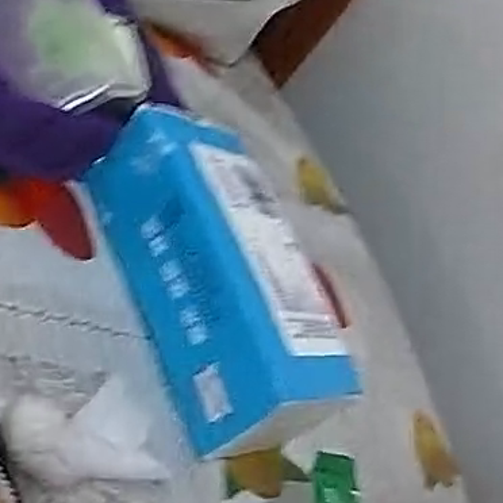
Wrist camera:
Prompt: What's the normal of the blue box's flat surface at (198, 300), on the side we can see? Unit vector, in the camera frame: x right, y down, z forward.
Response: x=-0.57, y=-0.04, z=-0.82

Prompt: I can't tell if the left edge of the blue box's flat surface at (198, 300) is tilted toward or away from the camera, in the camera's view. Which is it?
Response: Away.

